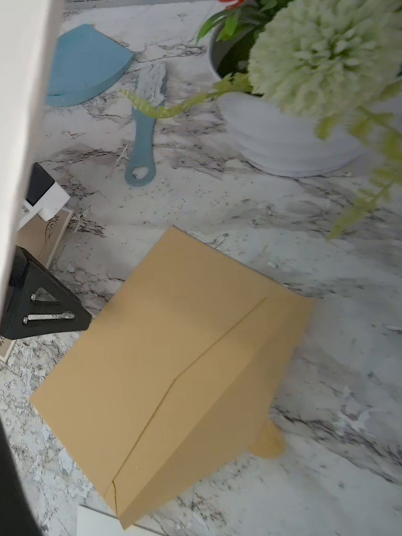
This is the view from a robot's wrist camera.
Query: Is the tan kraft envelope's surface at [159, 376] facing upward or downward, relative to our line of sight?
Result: Upward.
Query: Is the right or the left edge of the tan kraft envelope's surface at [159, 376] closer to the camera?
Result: The right edge.
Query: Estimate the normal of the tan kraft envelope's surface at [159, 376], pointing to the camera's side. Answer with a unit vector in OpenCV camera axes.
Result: x=-0.13, y=-0.44, z=-0.89
